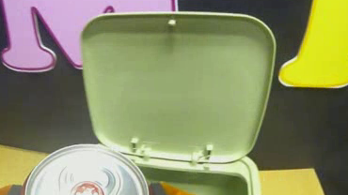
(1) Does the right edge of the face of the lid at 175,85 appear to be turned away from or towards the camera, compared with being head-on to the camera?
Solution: Towards the camera
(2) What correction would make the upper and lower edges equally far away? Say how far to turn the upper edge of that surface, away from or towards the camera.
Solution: Turn it away from the camera by 30 degrees
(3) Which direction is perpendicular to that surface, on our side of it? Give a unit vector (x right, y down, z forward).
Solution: x=-0.17, y=0.54, z=-0.83
